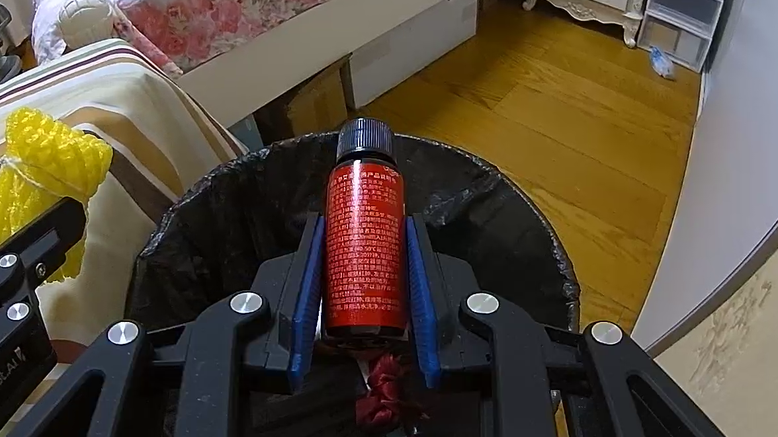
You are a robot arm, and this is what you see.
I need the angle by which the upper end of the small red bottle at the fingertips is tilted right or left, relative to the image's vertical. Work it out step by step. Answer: Ends: upper (370, 118); lower (359, 348)
Result: 3° right.
